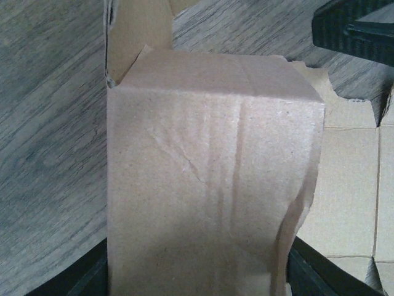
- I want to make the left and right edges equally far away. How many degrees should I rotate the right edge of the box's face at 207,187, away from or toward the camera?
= turn it toward the camera by 6 degrees
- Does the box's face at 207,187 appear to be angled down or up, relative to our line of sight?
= down
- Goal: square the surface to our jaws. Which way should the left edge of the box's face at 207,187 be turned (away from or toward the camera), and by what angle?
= turn it away from the camera by 4 degrees
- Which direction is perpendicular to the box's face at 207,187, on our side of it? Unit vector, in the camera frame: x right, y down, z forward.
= x=0.06, y=0.16, z=-0.99
